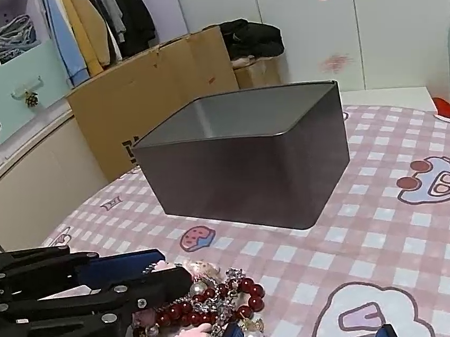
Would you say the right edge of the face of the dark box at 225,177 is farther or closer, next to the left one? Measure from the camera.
Closer
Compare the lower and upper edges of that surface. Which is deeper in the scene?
The lower edge
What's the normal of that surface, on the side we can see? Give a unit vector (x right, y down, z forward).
(-0.53, 0.55, -0.65)
